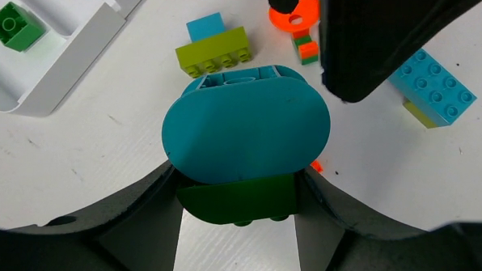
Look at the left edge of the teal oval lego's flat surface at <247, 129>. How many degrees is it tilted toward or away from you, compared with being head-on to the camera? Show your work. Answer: Normal (right, down, forward): [0.01, 0.34, -0.94]
Result: Toward me by 2 degrees
